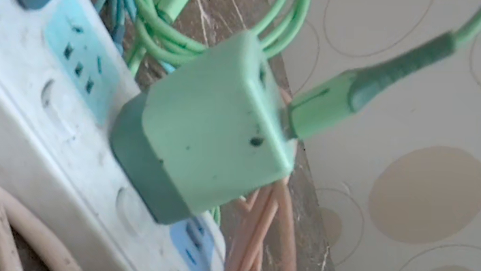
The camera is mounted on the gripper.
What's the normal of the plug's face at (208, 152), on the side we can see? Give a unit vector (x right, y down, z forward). [0.01, 0.51, -0.86]
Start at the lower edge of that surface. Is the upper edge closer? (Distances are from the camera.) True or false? True.
